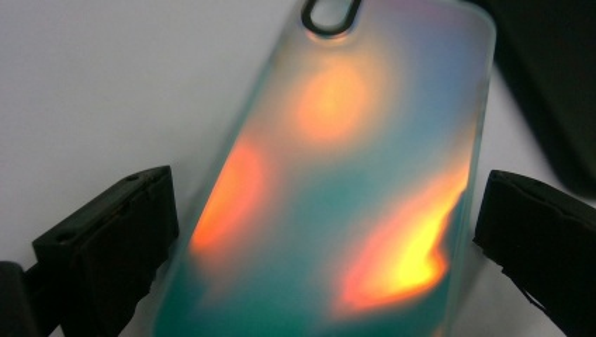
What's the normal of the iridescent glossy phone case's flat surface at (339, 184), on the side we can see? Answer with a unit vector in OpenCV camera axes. (-0.02, -0.31, -0.95)
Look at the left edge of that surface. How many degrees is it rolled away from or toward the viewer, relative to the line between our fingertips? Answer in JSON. {"direction": "away", "degrees": 1}
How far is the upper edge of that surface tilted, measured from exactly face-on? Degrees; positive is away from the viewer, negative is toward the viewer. 15
